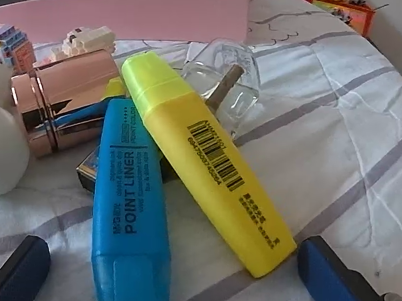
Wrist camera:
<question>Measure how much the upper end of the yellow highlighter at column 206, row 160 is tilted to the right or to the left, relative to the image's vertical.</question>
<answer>Left by 34°.</answer>
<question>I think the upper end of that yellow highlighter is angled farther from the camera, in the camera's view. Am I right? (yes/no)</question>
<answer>Yes.</answer>
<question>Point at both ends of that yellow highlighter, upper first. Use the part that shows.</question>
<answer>column 133, row 55 and column 276, row 267</answer>
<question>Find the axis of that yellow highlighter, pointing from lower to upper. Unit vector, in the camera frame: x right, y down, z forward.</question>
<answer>[-0.54, -0.79, 0.29]</answer>
